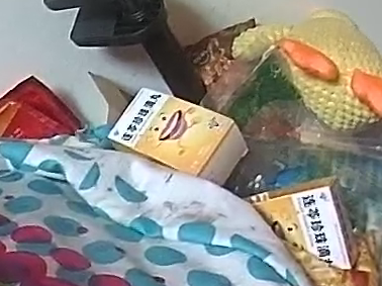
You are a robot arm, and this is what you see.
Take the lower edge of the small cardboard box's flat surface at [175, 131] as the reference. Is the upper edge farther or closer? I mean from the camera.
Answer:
Farther
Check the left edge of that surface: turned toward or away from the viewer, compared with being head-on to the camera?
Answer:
Away
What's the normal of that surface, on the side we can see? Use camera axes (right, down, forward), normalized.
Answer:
(-0.35, -0.61, -0.72)
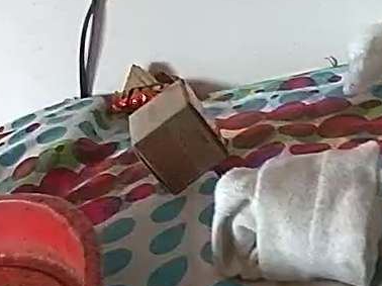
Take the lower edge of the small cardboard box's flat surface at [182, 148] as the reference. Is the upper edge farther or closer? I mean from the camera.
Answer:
Closer
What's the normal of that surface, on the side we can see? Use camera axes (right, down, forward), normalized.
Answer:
(0.15, 0.40, -0.91)
